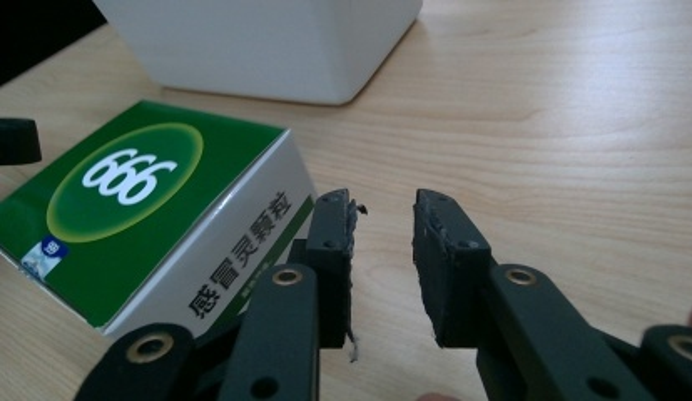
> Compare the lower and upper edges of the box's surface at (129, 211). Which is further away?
Upper.
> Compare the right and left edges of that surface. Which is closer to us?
Right.
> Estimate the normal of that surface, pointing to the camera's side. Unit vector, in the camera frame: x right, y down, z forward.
(-0.21, -0.63, -0.75)
